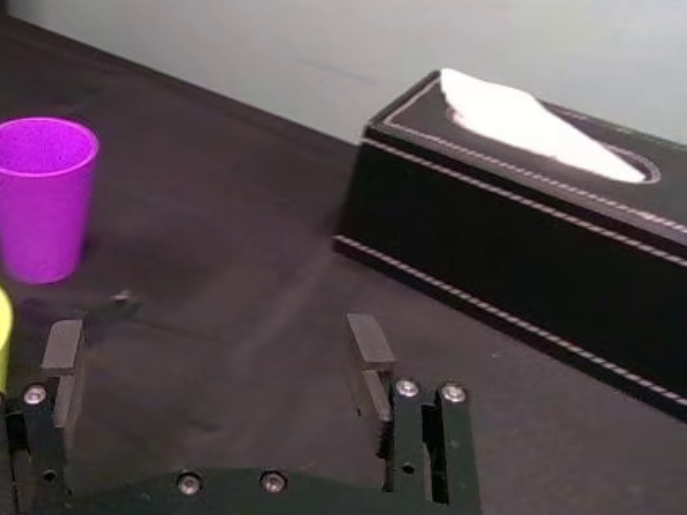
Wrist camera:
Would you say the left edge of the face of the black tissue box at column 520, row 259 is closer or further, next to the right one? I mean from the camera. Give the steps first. Normal (right, down, forward): [-0.44, 0.48, -0.76]
Result: further
